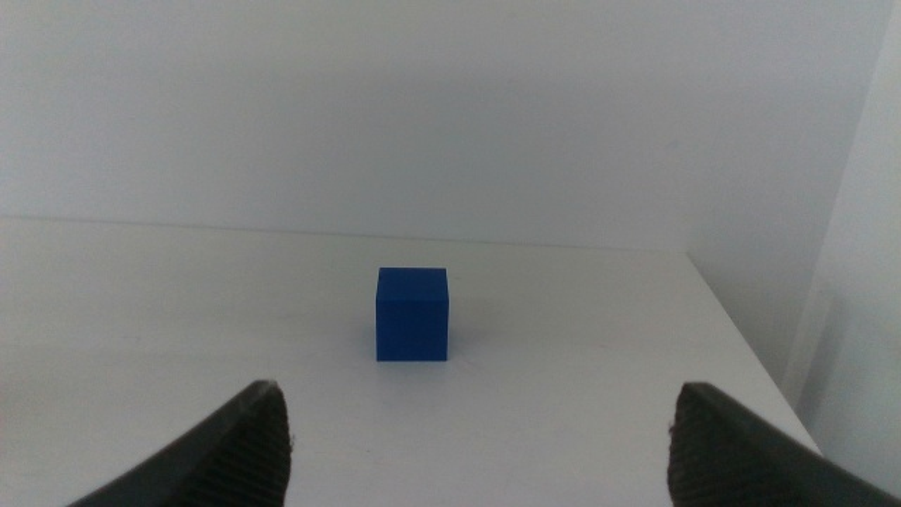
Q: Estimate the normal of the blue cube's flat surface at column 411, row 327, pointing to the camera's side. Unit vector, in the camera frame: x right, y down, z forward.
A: x=0.06, y=0.48, z=-0.87
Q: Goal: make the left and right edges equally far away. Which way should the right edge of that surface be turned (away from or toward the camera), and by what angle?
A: turn it toward the camera by 1 deg
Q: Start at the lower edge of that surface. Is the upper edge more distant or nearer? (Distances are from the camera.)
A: nearer
